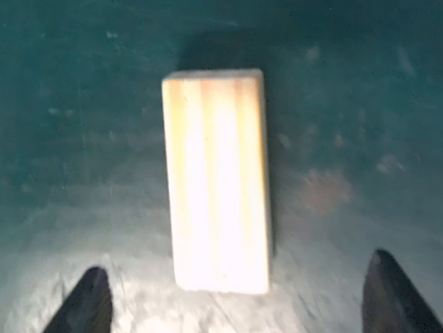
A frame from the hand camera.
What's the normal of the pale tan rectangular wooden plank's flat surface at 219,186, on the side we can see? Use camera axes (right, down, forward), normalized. [-0.19, 0.34, -0.92]
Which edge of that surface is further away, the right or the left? The left edge
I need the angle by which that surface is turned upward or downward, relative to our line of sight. 22 deg downward
